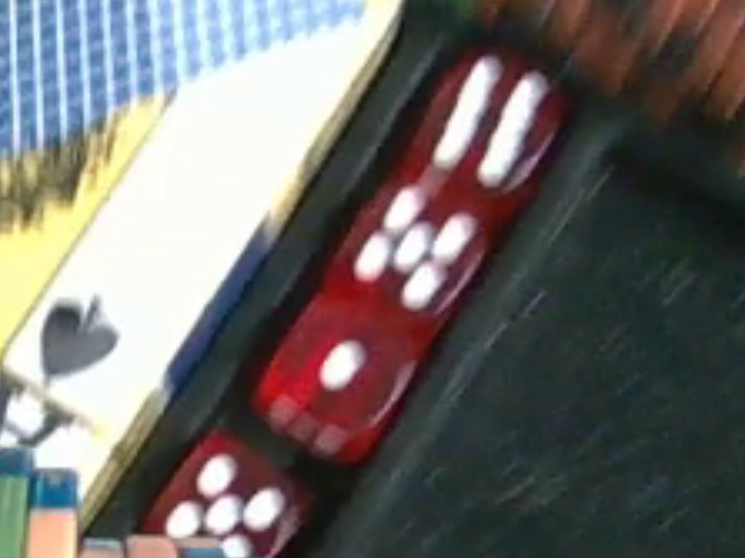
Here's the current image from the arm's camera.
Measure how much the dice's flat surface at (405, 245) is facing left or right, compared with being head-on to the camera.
14° right
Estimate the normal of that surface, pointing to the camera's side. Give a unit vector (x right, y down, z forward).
x=0.22, y=-0.08, z=-0.97
